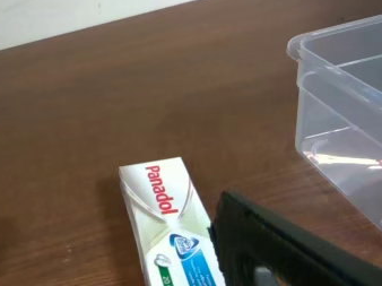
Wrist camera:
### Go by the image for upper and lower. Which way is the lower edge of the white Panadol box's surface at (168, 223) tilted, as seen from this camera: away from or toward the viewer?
toward

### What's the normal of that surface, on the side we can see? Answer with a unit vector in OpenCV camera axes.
x=0.02, y=-0.75, z=-0.67

